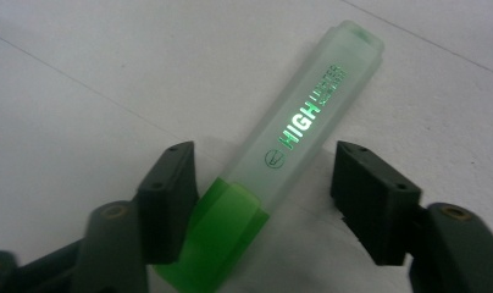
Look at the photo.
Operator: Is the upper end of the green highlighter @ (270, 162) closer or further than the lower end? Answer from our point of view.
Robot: Further
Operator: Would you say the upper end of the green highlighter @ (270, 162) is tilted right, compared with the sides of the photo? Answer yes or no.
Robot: Yes
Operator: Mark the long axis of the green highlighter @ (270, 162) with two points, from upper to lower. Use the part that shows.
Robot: (365, 30) and (177, 290)
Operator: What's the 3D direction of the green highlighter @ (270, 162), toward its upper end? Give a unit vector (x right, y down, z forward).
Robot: [0.59, -0.79, 0.15]
